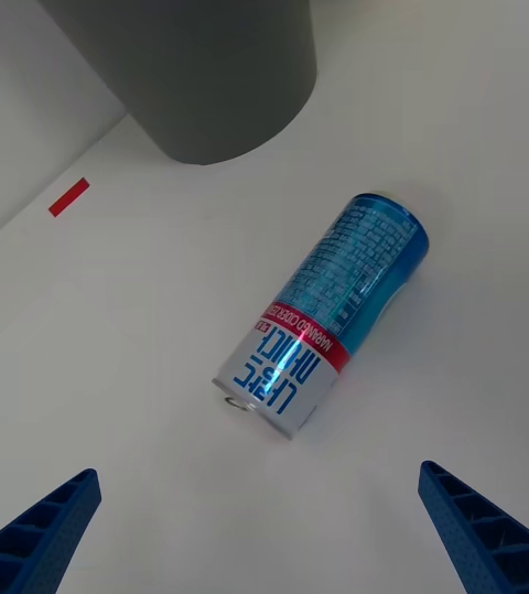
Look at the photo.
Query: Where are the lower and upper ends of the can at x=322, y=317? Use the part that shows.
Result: x=250, y=419 and x=401, y=205
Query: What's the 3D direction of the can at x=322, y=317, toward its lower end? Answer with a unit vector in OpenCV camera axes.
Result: x=-0.58, y=0.78, z=-0.24
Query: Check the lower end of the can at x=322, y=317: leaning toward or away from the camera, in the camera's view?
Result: Toward the camera.
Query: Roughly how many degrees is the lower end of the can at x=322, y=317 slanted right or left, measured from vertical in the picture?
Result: Left by 35 degrees.
